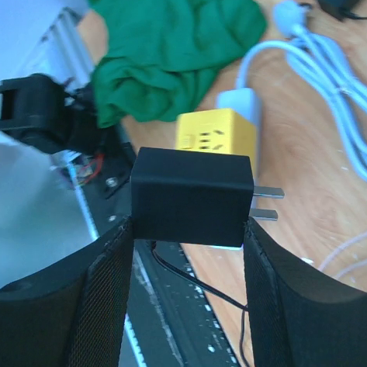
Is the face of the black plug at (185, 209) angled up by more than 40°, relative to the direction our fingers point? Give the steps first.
Normal (right, down, forward): x=-0.08, y=0.53, z=-0.84
Fingers: x=0.04, y=-0.77, z=0.64
Result: No

